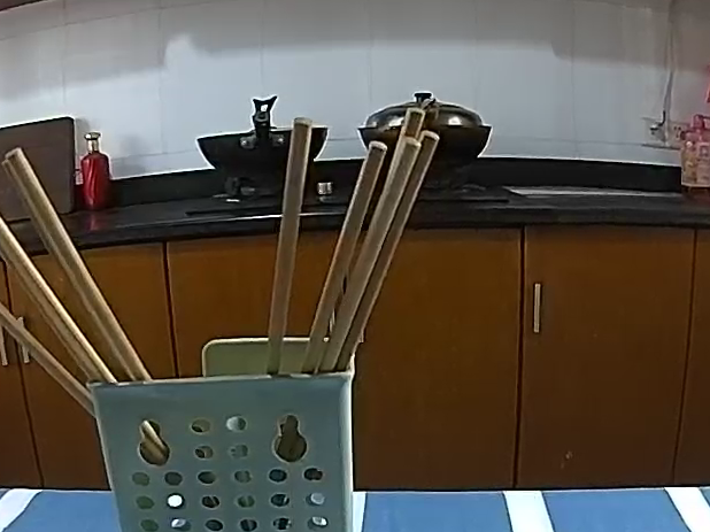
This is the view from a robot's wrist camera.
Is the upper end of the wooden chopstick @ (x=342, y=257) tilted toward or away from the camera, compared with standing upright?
Toward.
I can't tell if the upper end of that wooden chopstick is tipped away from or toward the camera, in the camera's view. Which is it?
Toward.
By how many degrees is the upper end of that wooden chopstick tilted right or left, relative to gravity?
18 deg right.
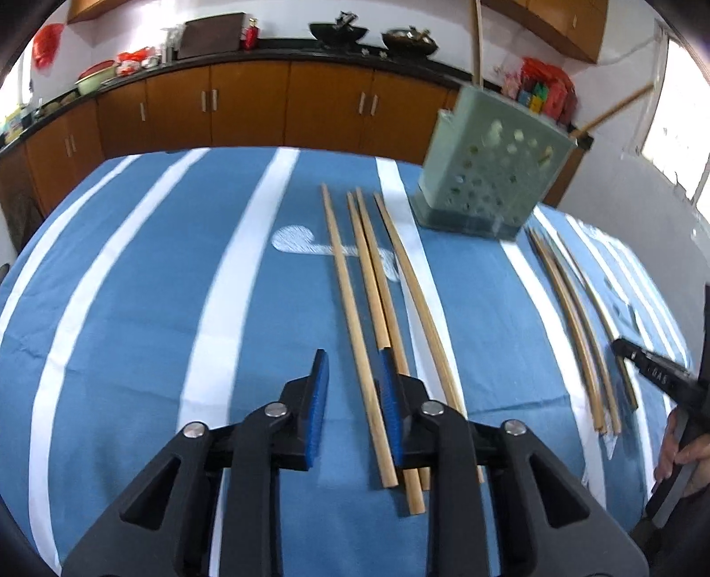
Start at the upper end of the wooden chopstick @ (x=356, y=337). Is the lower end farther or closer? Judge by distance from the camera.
Closer.
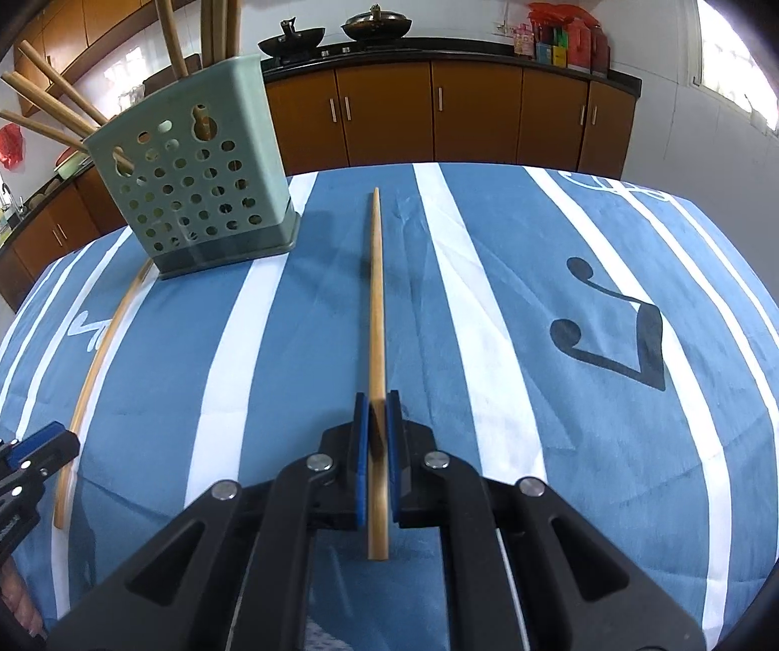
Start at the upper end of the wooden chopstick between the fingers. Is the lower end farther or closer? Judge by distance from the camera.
Closer.
